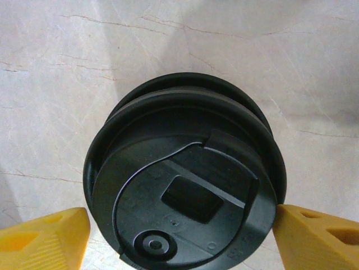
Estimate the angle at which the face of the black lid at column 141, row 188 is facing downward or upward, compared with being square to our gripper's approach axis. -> up by 4 deg
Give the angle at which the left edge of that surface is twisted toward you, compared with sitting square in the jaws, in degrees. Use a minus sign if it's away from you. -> -5
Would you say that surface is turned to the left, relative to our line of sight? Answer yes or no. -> yes
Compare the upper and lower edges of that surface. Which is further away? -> lower
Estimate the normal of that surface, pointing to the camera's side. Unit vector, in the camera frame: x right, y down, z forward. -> (-0.07, 0.38, -0.92)
